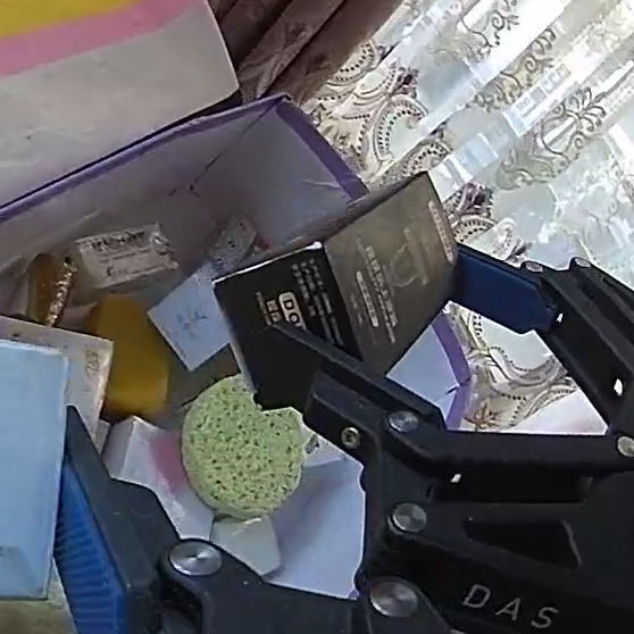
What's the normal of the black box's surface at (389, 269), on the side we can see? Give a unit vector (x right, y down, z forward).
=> (0.79, -0.22, -0.58)
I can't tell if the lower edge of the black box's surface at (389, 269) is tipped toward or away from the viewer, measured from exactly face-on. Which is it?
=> Toward the viewer.
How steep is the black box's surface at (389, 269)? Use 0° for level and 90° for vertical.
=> 12°.
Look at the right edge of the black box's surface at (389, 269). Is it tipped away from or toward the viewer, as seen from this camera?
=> Away from the viewer.
